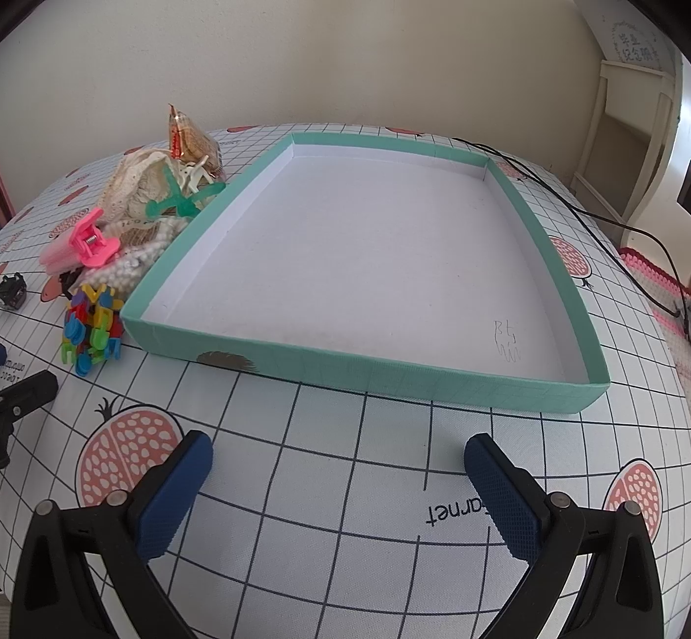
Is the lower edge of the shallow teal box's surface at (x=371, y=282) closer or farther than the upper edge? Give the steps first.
Normal (right, down, forward): (0.02, -0.65, -0.76)
Result: closer

